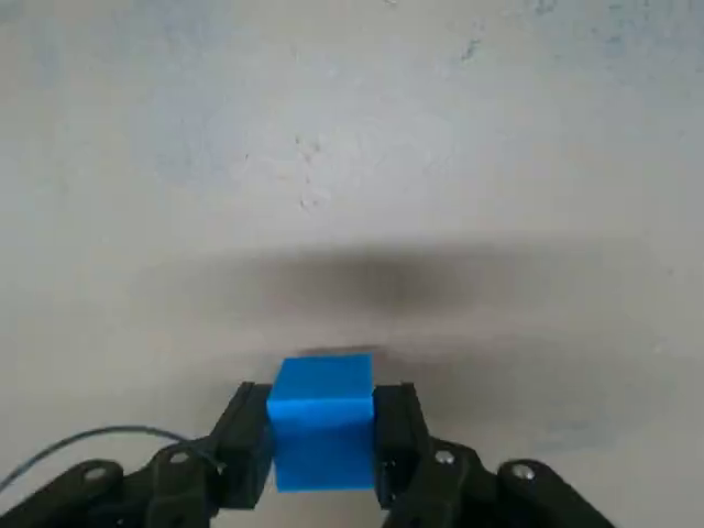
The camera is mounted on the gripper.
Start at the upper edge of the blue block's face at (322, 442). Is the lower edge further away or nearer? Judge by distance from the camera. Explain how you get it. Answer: Normal (right, down, forward): [-0.01, 0.20, -0.98]
Result: further away
